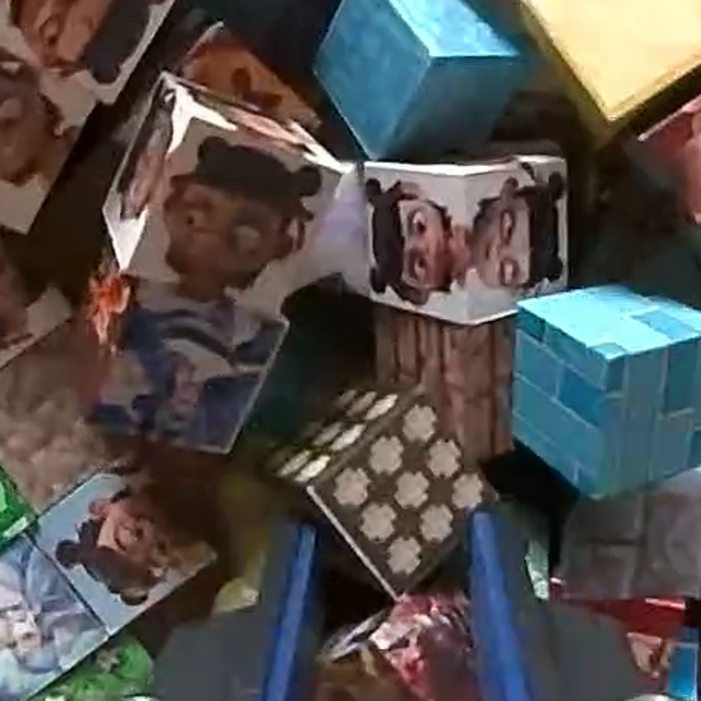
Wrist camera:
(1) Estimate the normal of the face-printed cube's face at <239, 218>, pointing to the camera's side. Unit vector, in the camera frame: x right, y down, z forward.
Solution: (0.35, 0.46, -0.82)
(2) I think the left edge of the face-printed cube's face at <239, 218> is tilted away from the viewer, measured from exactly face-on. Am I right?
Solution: no
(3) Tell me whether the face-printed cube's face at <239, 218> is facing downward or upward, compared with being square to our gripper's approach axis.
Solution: down
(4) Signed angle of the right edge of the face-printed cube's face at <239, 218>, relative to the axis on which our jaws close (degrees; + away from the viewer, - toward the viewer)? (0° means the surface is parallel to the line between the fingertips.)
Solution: 23
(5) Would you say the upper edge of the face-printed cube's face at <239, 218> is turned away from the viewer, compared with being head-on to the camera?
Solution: no
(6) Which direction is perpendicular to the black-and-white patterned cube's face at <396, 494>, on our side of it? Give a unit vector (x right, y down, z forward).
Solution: (0.26, -0.07, -0.96)
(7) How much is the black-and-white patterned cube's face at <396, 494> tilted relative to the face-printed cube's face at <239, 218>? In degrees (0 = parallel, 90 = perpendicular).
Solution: 32 degrees
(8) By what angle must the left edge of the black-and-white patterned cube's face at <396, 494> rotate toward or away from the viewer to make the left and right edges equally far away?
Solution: turn it 18 degrees away from the viewer
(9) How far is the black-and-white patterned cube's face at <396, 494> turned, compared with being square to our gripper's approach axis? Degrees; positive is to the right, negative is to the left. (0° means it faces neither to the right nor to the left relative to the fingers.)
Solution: 18
